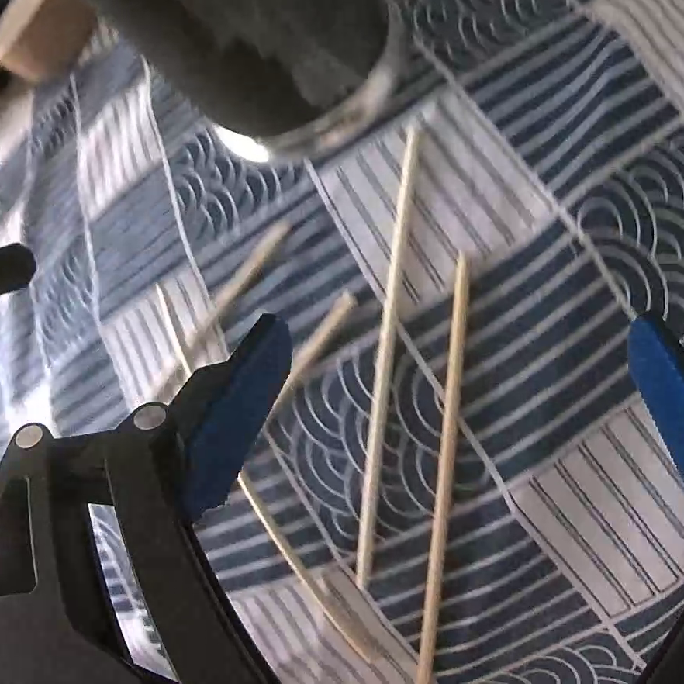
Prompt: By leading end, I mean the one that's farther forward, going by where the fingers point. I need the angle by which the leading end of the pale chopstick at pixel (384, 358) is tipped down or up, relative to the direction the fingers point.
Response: up by 55°

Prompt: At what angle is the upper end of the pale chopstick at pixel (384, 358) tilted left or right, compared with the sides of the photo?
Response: right by 7°

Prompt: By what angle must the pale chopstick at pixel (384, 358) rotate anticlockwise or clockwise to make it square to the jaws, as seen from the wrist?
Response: turn it anticlockwise by 7°

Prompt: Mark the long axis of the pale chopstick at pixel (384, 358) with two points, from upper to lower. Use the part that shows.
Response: (416, 123) and (362, 589)

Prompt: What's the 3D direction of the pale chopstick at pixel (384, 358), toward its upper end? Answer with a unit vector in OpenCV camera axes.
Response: x=0.14, y=-0.99, z=0.01

